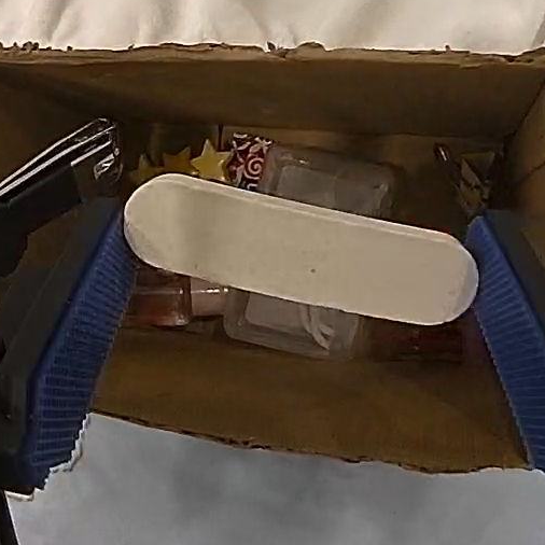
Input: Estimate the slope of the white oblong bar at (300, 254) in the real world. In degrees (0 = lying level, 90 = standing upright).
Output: 14°
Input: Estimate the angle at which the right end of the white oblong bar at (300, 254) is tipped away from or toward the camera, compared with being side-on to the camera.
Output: Away from the camera by 2°
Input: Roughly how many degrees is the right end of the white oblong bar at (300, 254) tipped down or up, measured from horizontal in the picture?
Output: Down by 14°
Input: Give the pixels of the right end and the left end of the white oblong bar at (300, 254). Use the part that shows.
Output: (476, 291) and (125, 207)
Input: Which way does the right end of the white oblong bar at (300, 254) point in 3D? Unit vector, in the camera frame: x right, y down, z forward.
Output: x=0.97, y=0.24, z=0.00
